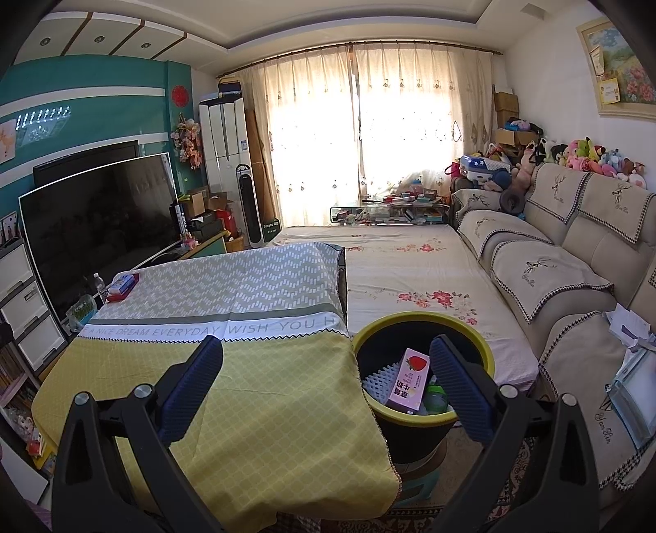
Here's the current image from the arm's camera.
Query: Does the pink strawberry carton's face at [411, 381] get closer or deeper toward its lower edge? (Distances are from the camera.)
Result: Closer
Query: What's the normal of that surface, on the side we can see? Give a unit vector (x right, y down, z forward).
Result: [0.06, -0.88, -0.46]
